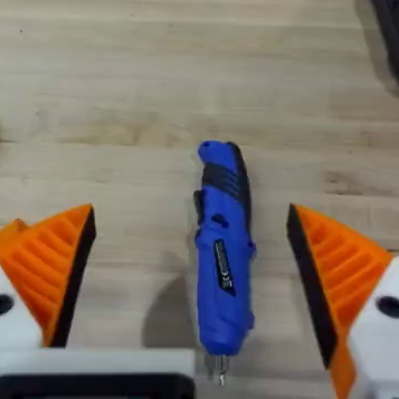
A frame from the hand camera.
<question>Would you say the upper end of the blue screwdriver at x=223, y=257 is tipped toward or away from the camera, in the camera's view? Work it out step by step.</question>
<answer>Ends: upper x=223, y=141; lower x=224, y=385
Axis, lower to upper (right, down, forward): (0.02, -0.92, 0.39)
Result: away from the camera</answer>
